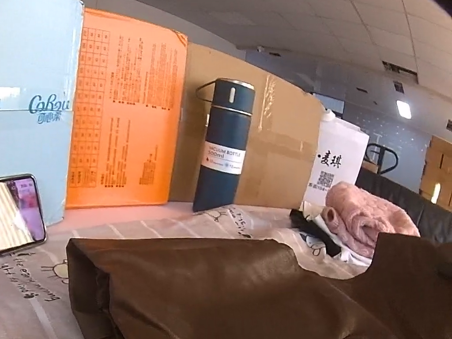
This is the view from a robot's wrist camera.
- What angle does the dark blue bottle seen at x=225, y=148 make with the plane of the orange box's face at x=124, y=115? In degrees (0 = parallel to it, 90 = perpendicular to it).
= 3 degrees
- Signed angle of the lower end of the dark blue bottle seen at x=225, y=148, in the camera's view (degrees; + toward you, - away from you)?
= -5
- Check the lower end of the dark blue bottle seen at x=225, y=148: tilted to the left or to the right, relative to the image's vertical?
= to the left
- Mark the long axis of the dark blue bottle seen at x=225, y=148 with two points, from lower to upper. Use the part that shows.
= x=211, y=216 and x=236, y=80
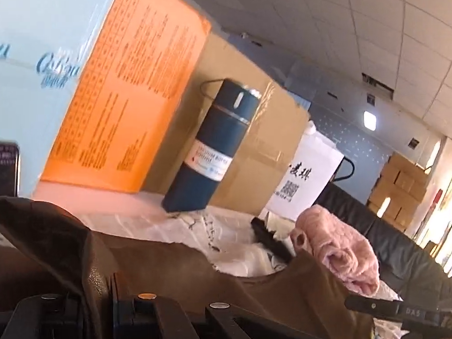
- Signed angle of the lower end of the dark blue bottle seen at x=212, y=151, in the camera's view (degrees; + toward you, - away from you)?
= -7
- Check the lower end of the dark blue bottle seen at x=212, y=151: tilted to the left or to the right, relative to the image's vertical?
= to the left
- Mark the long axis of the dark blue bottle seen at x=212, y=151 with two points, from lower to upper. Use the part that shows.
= x=176, y=217 and x=245, y=84
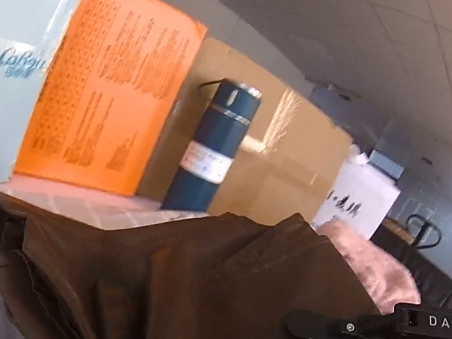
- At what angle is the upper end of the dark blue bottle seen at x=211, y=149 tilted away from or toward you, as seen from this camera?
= 4 degrees toward me
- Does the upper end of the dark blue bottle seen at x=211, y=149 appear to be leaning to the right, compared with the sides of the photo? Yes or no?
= yes
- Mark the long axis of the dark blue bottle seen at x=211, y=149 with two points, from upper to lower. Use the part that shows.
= x=243, y=82 and x=179, y=217
